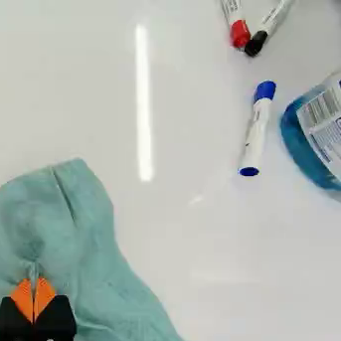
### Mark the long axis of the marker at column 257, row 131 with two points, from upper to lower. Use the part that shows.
column 267, row 81 and column 246, row 176

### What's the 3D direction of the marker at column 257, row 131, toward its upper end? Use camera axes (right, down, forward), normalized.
(0.19, -0.80, 0.58)

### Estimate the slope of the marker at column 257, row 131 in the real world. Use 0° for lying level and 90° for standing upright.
0°

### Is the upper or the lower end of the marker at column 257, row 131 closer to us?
lower

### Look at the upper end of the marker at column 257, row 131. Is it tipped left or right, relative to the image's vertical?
right

